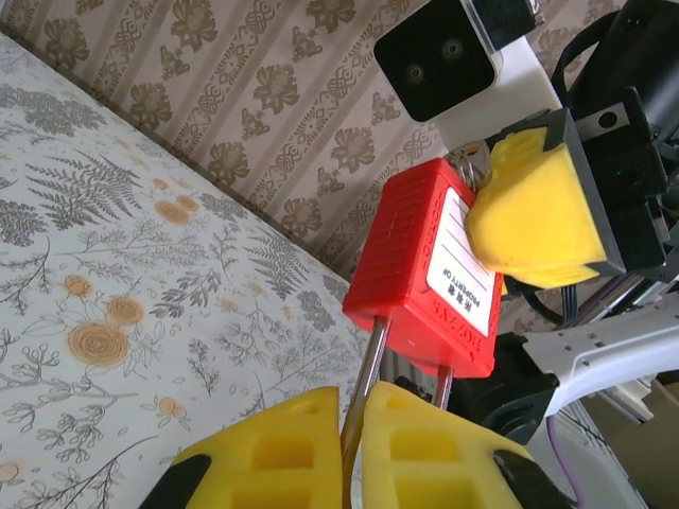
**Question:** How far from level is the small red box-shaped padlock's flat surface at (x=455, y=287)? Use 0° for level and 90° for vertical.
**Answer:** 37 degrees

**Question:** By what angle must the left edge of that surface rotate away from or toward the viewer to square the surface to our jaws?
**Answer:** turn it away from the viewer by 42 degrees

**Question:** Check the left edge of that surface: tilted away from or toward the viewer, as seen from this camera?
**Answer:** toward

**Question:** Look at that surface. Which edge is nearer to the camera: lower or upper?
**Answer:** lower

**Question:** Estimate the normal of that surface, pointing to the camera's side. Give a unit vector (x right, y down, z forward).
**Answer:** (0.66, -0.20, -0.73)

